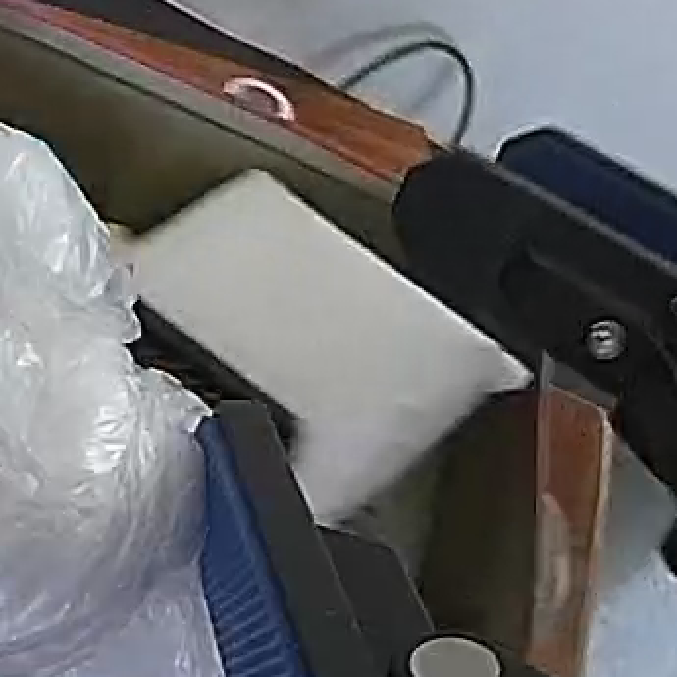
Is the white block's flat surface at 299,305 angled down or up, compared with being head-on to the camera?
Up
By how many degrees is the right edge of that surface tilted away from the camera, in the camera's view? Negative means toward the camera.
5
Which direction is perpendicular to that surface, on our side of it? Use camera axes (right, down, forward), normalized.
x=0.09, y=-0.67, z=-0.74
